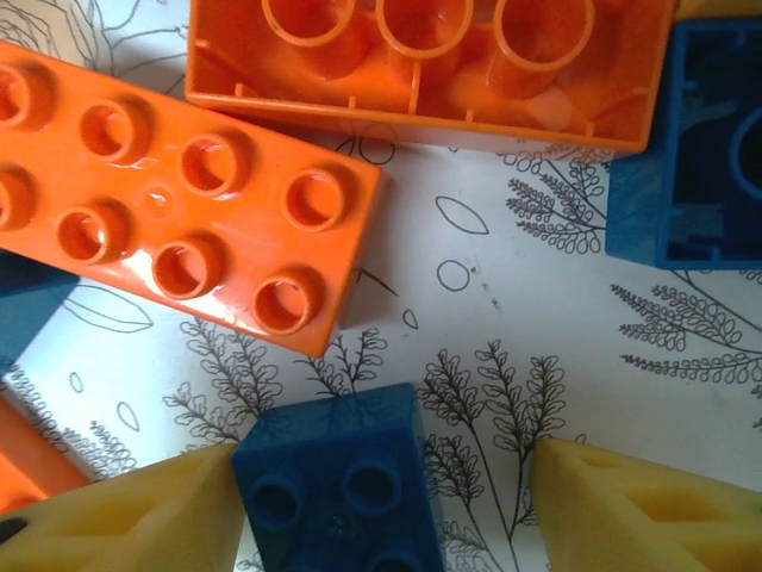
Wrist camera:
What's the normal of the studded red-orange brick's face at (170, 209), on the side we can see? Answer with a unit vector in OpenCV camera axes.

(-0.09, 0.16, -0.98)

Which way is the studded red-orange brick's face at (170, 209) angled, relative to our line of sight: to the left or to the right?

Left.

